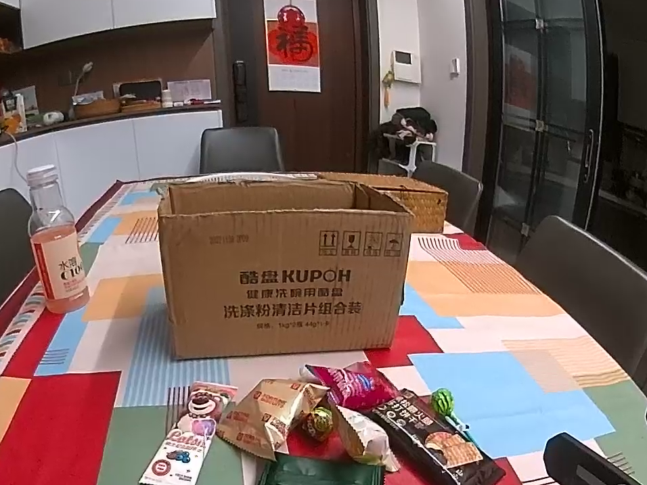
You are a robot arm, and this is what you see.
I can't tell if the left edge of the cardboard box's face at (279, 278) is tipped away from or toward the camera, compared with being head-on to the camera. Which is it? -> toward
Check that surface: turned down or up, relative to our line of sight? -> down
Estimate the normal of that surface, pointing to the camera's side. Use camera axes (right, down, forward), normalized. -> (0.26, 0.35, -0.90)
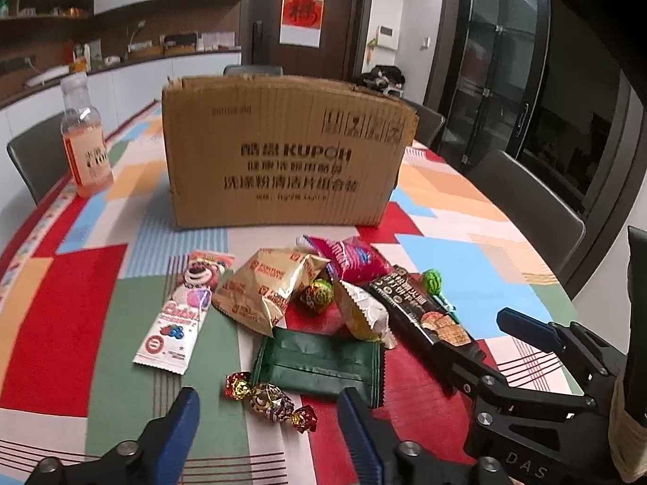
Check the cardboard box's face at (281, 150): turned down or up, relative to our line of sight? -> down
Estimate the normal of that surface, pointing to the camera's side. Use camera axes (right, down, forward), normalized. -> (0.25, 0.63, -0.74)
